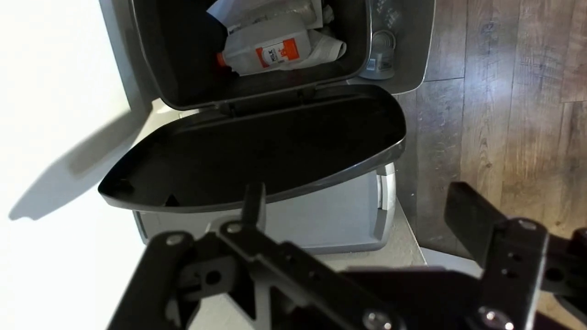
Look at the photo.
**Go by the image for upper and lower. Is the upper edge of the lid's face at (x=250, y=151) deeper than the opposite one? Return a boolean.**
true

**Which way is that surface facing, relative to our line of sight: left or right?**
left

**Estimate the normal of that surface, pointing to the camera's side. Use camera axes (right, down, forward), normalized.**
x=-0.21, y=-0.87, z=-0.44

